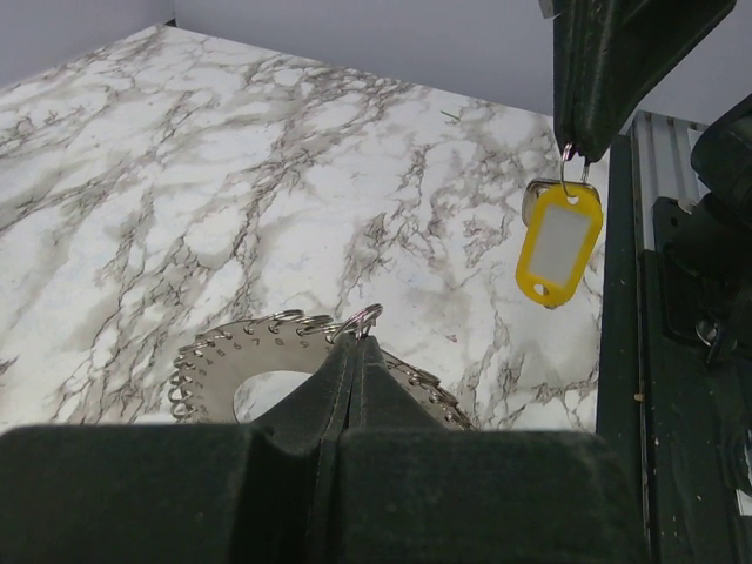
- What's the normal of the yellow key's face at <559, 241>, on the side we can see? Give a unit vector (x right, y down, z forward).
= x=-0.62, y=0.40, z=-0.68
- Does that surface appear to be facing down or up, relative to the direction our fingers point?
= up
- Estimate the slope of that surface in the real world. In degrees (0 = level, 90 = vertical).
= 80°
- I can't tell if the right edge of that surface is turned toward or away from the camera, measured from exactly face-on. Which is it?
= toward the camera
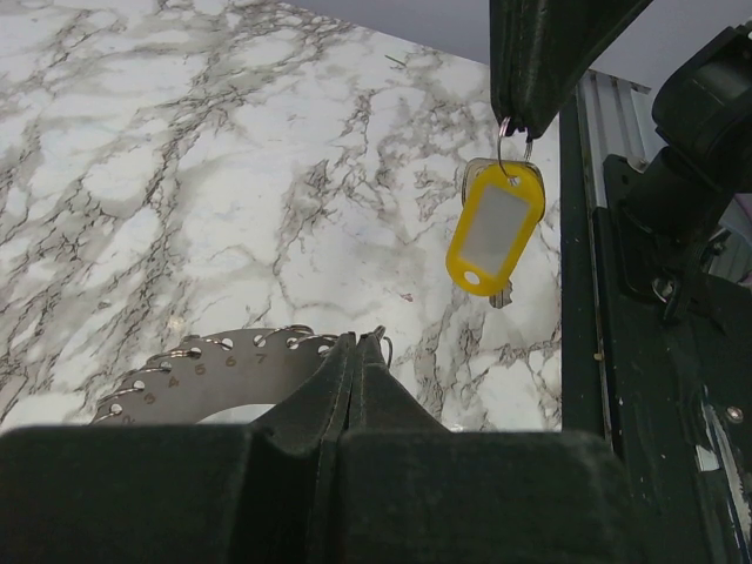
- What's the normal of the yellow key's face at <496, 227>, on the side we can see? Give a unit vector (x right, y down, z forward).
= x=-0.52, y=0.45, z=-0.72
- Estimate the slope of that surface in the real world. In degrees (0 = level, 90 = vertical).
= 81°
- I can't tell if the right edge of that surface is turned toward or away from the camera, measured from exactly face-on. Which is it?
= toward the camera
